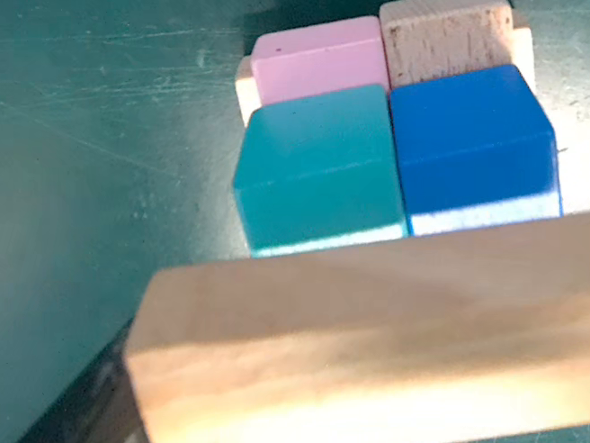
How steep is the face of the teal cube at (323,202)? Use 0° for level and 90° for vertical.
9 degrees
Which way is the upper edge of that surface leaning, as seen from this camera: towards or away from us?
towards
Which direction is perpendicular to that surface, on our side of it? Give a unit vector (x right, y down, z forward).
[-0.12, 0.47, -0.87]
